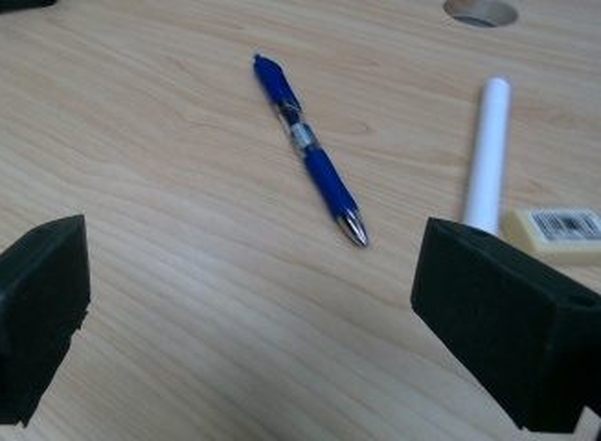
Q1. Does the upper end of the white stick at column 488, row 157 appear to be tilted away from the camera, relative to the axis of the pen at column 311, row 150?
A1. Yes.

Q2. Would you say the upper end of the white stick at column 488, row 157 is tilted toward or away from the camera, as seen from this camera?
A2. Away.

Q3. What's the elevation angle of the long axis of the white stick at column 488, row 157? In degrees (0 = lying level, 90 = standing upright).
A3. 0°.

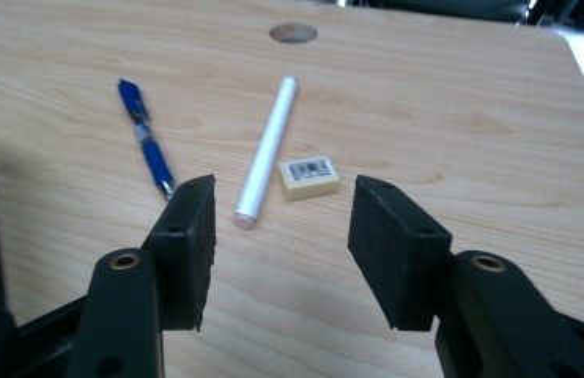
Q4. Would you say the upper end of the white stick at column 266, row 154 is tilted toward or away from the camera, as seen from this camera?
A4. Away.

